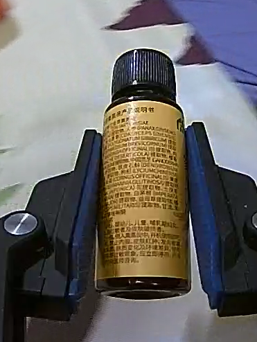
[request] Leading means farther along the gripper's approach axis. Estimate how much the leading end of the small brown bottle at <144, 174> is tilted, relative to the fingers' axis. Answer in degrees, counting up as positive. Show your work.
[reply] Ends: upper <142, 49>; lower <146, 298>
Axis, lower to upper (right, down, forward): (0.00, -0.92, 0.38)
Fingers: (0.02, -0.55, 0.84)
Result: 34
